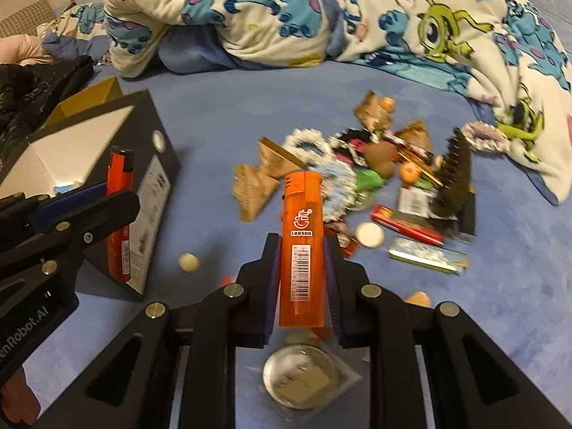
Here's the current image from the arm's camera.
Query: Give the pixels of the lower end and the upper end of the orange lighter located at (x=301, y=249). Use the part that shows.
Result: (x=300, y=327) and (x=302, y=171)
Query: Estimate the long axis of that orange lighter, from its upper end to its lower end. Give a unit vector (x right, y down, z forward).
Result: x=-0.04, y=0.94, z=-0.33
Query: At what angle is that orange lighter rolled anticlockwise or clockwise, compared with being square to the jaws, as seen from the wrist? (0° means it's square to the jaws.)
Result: 1 degree clockwise
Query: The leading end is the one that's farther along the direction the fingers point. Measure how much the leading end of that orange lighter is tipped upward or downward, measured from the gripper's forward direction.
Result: 47 degrees up
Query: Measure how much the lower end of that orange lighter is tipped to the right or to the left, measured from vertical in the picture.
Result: 1 degree left
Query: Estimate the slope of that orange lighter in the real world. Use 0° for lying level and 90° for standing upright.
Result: 17 degrees
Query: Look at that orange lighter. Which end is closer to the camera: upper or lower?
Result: lower
